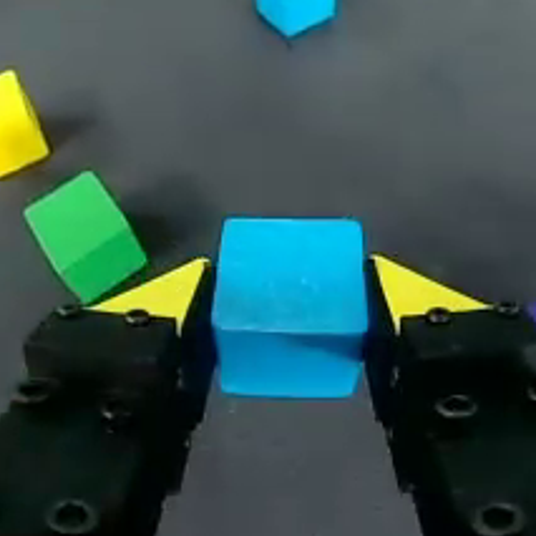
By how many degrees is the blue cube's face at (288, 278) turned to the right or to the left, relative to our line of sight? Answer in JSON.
{"direction": "none", "degrees": 0}

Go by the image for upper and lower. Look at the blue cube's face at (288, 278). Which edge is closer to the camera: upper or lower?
Lower.

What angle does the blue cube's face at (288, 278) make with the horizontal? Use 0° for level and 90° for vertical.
16 degrees.

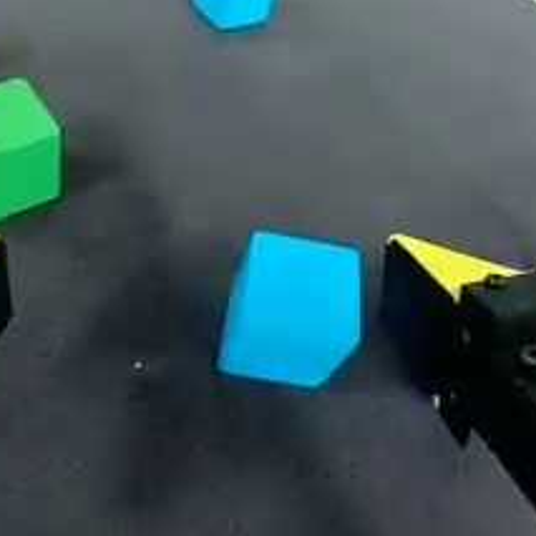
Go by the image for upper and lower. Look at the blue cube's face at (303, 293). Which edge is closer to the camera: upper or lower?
Lower.

